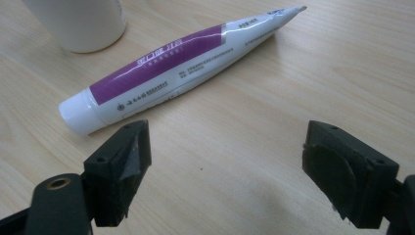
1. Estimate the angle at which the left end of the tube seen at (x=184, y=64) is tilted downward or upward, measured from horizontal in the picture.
27° downward
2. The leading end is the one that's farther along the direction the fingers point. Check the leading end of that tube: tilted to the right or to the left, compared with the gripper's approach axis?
to the right
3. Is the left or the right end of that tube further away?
the right end
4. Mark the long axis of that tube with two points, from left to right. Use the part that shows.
(x=66, y=124) and (x=304, y=4)
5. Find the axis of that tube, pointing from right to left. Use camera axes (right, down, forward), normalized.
[-0.85, 0.49, -0.20]
